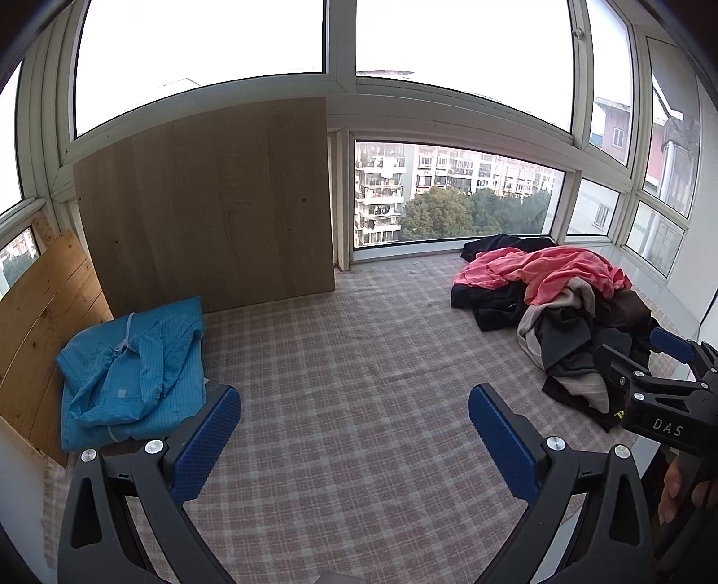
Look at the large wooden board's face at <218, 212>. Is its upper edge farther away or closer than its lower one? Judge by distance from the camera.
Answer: Closer.
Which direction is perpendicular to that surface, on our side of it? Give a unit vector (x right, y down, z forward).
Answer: x=0.29, y=0.46, z=-0.84
